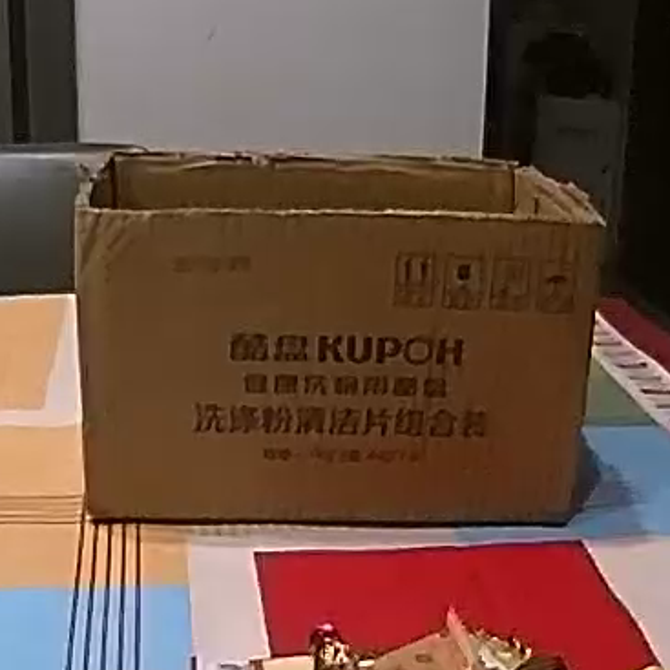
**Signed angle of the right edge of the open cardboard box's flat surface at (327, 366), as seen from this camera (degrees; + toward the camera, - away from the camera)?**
-5

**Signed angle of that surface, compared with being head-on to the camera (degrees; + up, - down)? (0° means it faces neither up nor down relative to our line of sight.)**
-21

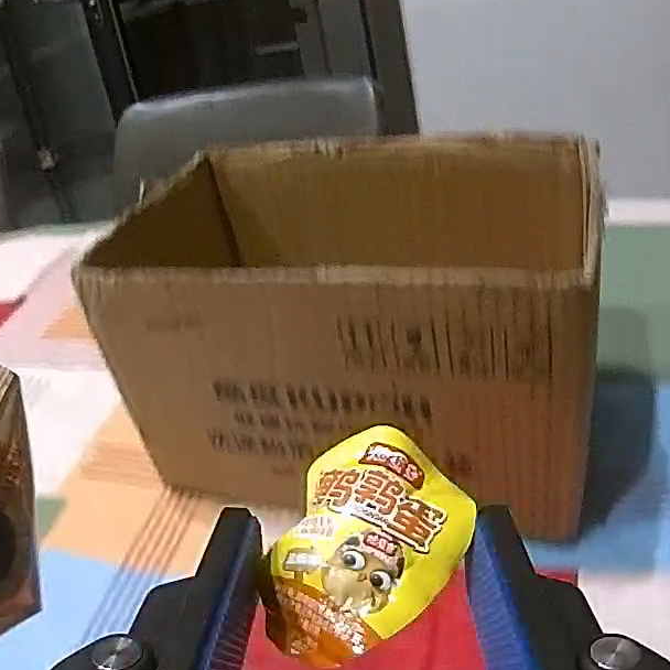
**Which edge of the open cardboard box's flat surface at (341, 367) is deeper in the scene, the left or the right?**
the left edge

